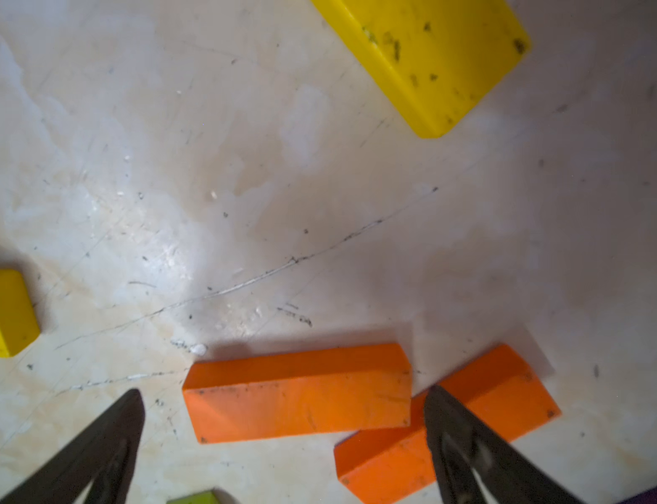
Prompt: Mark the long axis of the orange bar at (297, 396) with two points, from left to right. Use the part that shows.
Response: (182, 407) and (415, 385)

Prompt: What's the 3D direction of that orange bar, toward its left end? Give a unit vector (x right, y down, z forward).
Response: x=-0.99, y=0.12, z=-0.13

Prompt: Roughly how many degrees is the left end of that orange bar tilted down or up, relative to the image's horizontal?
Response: Down by 5°

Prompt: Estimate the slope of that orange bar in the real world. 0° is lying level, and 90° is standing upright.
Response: 0°

